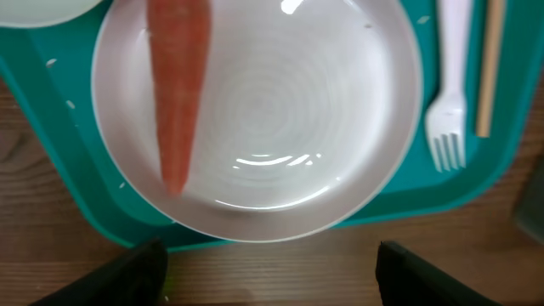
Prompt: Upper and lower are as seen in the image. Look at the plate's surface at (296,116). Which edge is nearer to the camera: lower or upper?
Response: The upper edge

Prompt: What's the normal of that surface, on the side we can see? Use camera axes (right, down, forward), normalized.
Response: x=0.03, y=0.44, z=-0.90

